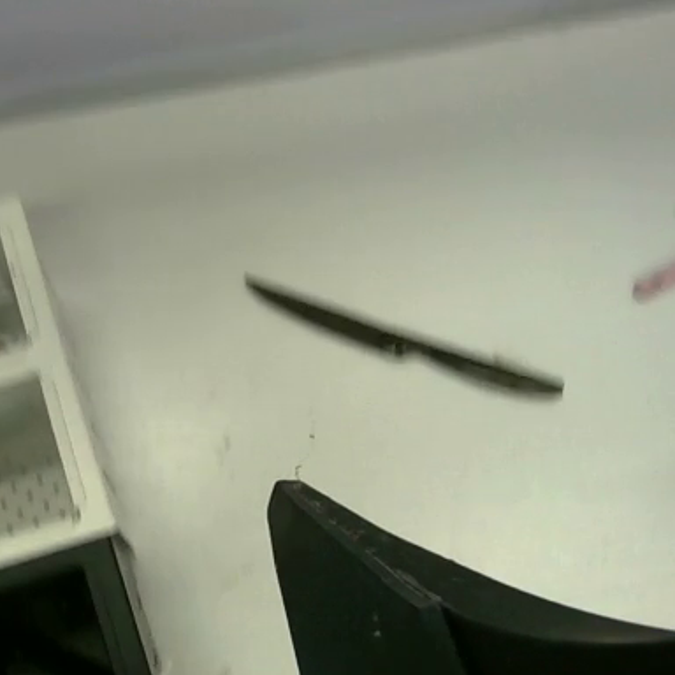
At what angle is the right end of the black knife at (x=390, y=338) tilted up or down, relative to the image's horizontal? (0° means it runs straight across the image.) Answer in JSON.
{"direction": "down", "degrees": 19}
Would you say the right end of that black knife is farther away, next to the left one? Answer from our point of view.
yes
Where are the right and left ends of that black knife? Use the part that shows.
(x=561, y=395) and (x=241, y=288)
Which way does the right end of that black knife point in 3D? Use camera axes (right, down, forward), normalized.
(0.94, 0.34, 0.08)
